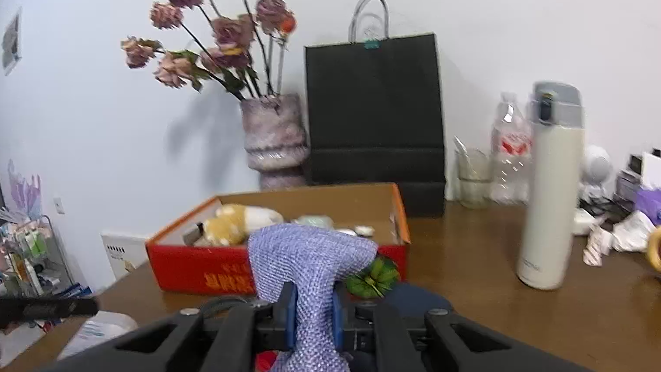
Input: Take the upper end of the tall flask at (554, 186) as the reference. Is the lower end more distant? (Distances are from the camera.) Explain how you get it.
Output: Ends: lower (533, 287); upper (560, 83)
Axis, upper to lower (right, down, forward): [0.08, 0.95, 0.30]
Result: yes
